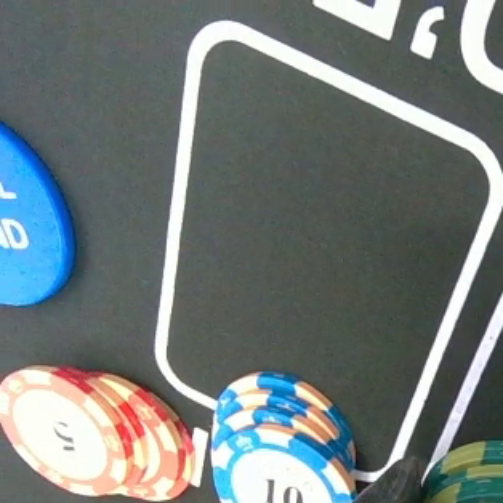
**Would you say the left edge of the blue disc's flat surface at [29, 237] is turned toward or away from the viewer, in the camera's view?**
Away.

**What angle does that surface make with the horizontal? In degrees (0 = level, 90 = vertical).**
3 deg.

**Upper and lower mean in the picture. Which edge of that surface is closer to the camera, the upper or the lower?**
The upper edge.

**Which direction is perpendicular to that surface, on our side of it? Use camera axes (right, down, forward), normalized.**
[-0.51, 0.31, -0.80]

